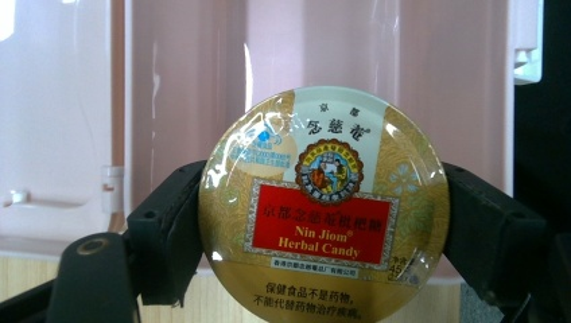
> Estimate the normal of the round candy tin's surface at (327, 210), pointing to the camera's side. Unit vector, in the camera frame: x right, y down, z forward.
x=-0.02, y=0.04, z=-1.00
